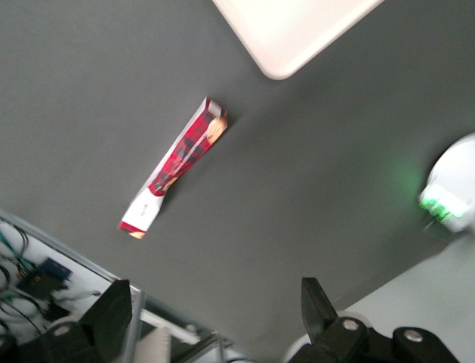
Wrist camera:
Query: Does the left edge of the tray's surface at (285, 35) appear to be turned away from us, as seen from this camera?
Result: No.
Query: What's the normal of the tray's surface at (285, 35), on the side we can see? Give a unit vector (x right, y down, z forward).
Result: [0.13, 0.46, -0.88]
